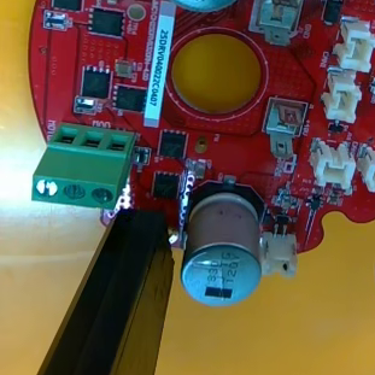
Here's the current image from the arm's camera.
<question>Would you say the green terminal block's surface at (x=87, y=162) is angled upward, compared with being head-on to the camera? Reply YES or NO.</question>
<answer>YES</answer>
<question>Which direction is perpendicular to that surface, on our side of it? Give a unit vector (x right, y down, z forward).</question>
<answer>[0.08, -0.57, -0.82]</answer>
